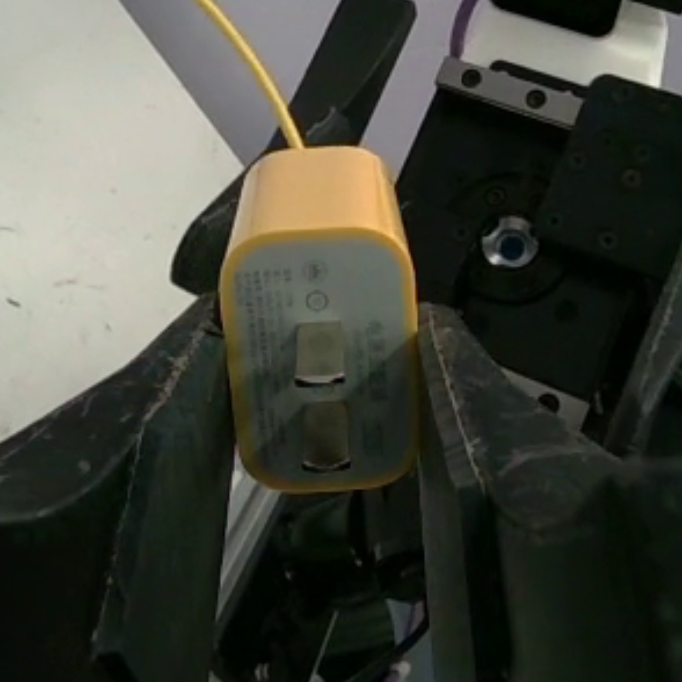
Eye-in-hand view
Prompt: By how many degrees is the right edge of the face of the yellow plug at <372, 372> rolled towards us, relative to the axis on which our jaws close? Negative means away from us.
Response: -1

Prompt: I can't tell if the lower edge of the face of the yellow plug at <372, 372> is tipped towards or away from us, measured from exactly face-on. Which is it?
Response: Away.

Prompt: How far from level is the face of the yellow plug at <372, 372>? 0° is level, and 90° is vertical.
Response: 70°.

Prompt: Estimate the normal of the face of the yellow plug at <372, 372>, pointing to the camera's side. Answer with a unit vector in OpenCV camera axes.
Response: x=-0.02, y=0.38, z=-0.92

